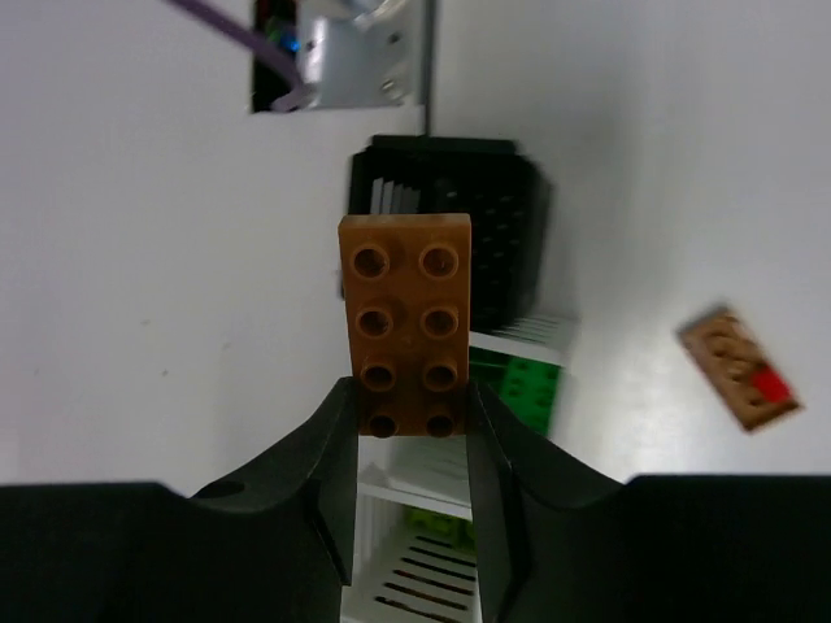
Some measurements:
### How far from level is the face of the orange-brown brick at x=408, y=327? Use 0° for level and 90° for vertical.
26 deg.

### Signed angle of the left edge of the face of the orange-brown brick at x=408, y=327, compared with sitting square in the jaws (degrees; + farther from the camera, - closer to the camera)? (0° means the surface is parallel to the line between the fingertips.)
1

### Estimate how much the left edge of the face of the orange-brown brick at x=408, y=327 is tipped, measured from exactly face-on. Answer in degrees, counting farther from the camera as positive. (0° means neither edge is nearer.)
3

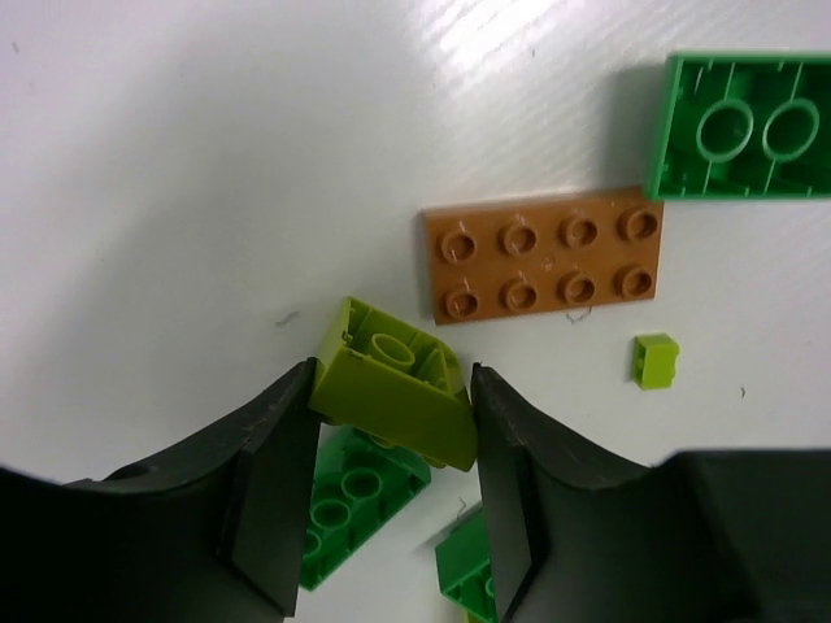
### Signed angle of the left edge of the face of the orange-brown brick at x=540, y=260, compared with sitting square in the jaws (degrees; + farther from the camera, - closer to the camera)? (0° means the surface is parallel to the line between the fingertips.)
-4

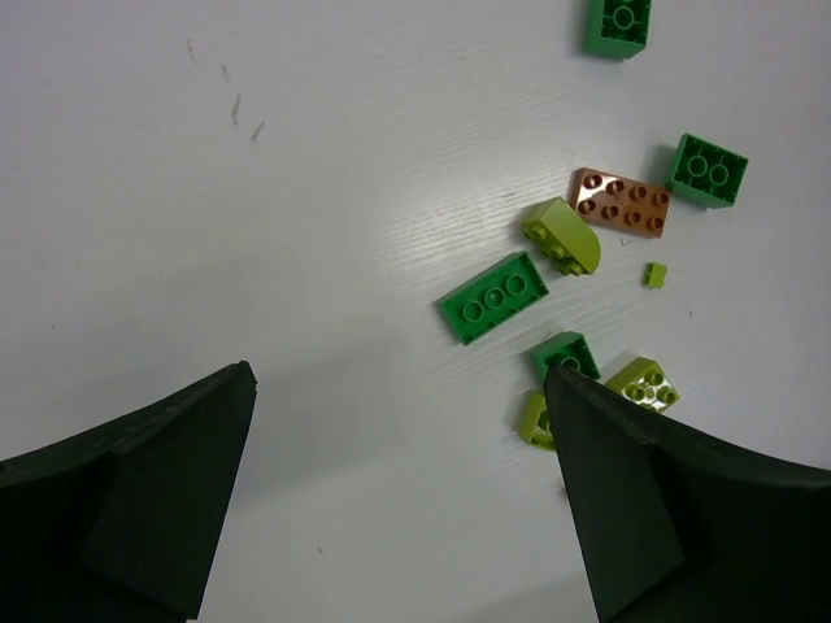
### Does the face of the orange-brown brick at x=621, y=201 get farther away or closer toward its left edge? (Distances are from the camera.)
Closer.

